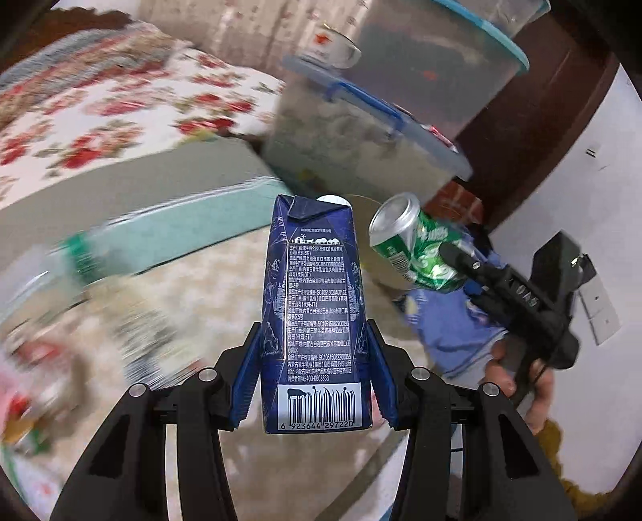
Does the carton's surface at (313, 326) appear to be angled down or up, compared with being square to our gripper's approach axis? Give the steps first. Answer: Normal (right, down, forward): (0.16, -0.51, -0.84)
Fingers: (-0.03, -0.23, 0.97)
Result: up
